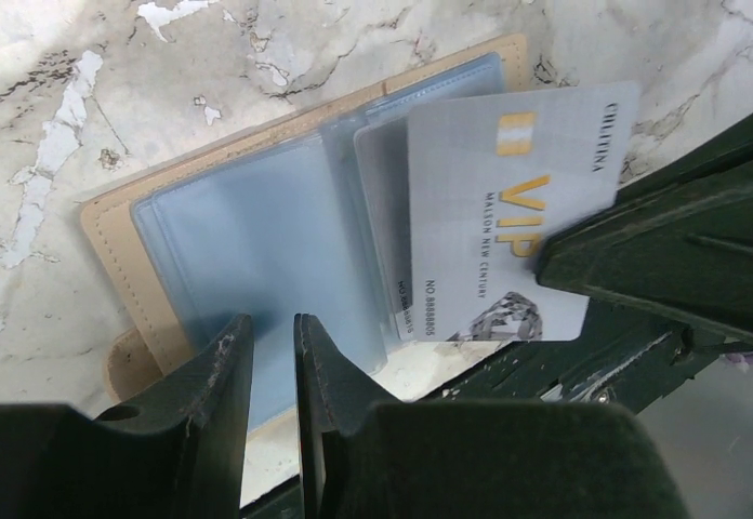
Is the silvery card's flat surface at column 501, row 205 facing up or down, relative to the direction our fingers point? up
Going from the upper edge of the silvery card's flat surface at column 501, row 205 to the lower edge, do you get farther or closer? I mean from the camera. farther
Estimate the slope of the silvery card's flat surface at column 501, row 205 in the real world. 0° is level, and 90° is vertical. 36°
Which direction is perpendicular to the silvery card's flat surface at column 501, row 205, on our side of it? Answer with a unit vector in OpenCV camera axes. [0.00, 0.57, -0.82]
